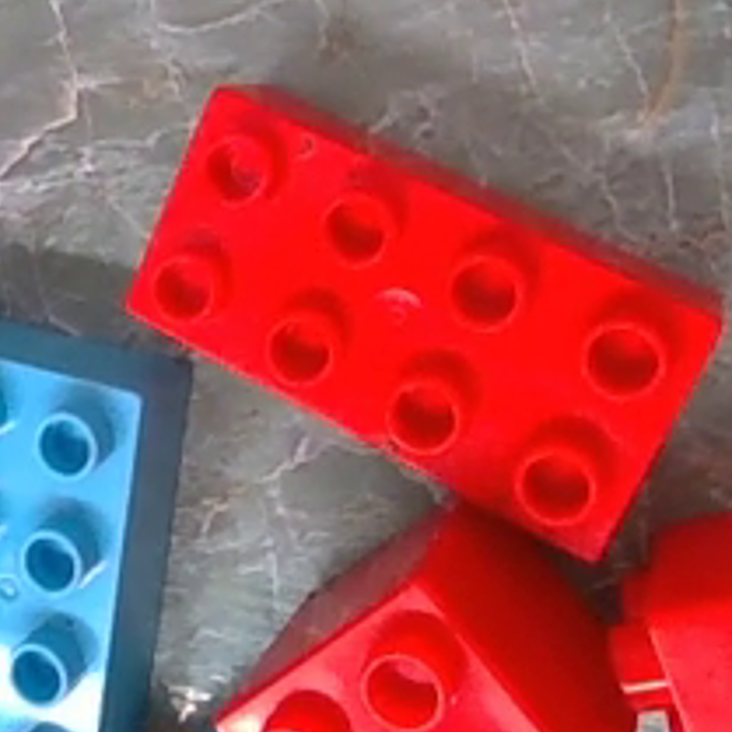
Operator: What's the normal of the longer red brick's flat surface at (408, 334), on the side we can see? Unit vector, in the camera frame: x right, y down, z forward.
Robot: x=-0.24, y=0.18, z=-0.95
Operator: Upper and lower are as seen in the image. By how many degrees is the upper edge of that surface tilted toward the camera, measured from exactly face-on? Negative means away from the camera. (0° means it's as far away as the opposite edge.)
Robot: 10
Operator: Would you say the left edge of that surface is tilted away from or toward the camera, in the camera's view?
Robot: away from the camera
